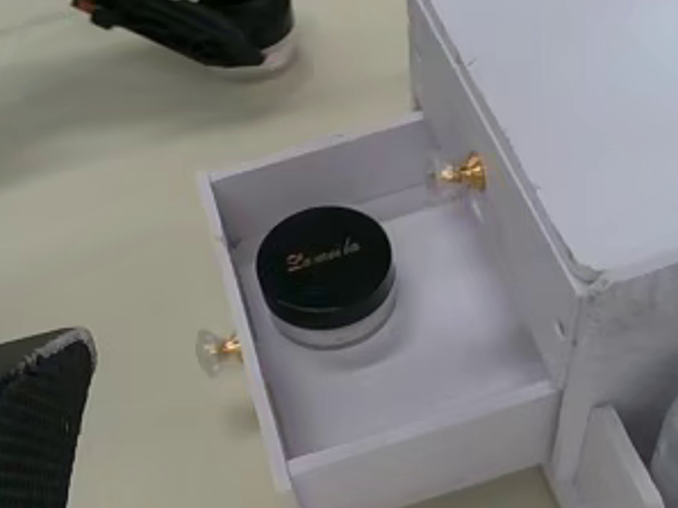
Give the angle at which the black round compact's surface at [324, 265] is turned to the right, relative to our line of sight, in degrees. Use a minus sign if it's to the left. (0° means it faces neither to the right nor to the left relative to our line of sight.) -5
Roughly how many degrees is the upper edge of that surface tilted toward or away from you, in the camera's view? 35 deg away.
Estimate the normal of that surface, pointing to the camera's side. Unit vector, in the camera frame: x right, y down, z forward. x=-0.05, y=-0.58, z=-0.81
